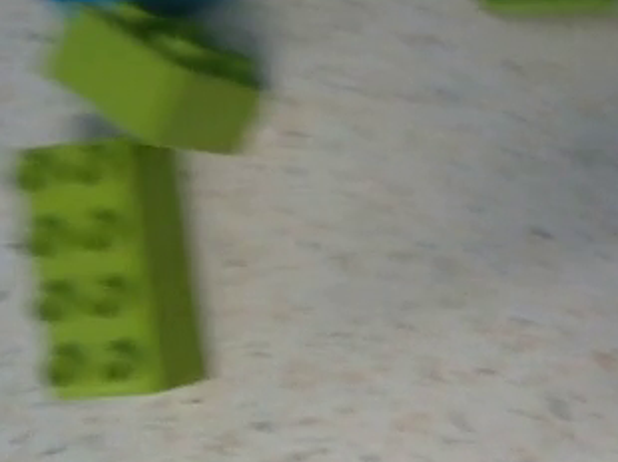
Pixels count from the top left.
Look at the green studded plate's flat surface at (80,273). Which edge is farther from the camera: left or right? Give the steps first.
Normal (right, down, forward): [-0.52, 0.00, -0.85]
Result: the left edge

